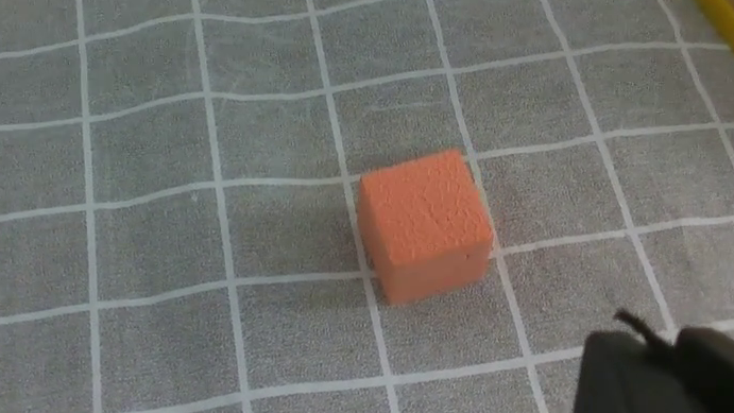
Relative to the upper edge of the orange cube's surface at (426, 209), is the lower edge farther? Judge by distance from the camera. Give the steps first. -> Normal (right, down, forward): x=0.03, y=-0.48, z=-0.88
Result: no
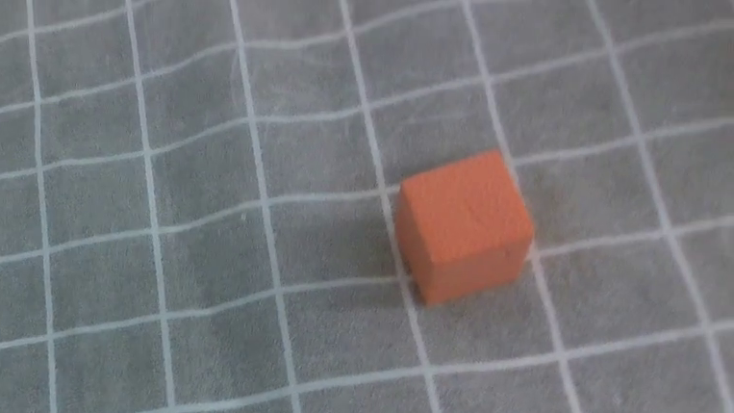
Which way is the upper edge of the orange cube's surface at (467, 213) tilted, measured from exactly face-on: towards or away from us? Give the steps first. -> Normal (right, down, forward): x=-0.01, y=-0.46, z=-0.89
Result: away from us
